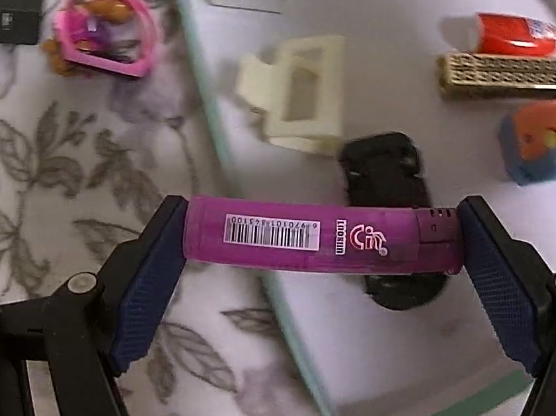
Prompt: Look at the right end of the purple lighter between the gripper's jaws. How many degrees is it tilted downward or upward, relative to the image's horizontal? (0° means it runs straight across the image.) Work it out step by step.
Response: Ends: right [463, 244]; left [184, 223]
Result: 4° downward

